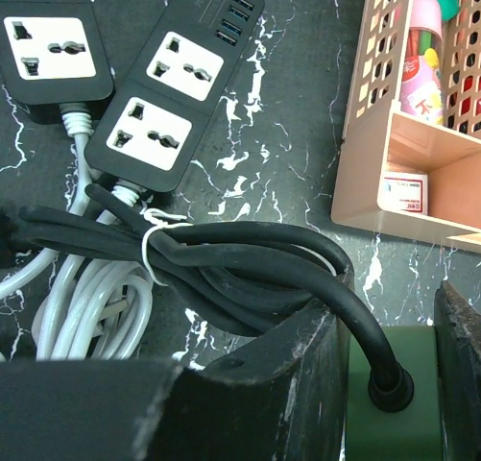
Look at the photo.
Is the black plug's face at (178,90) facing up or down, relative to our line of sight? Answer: up
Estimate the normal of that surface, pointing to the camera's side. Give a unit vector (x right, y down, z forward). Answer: [0.18, -0.15, -0.97]
